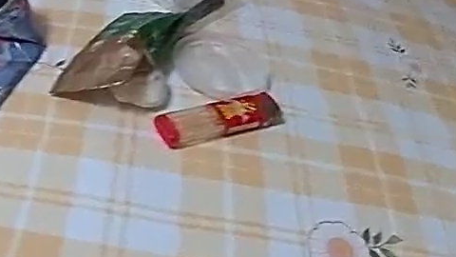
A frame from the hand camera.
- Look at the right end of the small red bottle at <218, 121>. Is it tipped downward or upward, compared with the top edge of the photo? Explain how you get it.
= Ends: right <280, 105>; left <155, 137>
Result: upward
